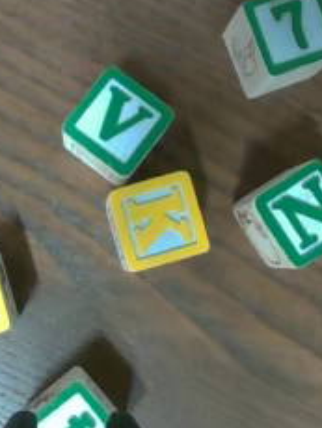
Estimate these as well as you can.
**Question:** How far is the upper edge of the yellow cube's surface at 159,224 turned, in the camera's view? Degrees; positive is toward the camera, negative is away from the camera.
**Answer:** -3

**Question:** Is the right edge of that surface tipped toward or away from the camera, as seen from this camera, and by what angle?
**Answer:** away by 8 deg

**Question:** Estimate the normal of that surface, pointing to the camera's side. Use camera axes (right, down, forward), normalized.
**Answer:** x=0.13, y=-0.06, z=-0.99

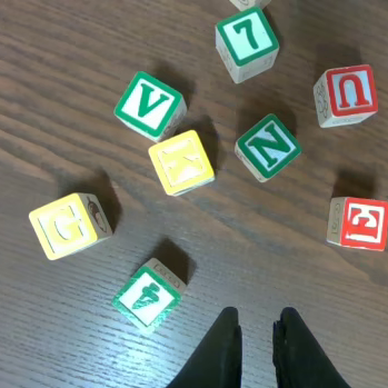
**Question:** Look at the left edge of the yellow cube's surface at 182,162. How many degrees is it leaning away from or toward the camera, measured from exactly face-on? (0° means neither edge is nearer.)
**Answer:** away by 6 deg

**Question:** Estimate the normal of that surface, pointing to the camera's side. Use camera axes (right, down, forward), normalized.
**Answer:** x=-0.08, y=-0.03, z=-1.00

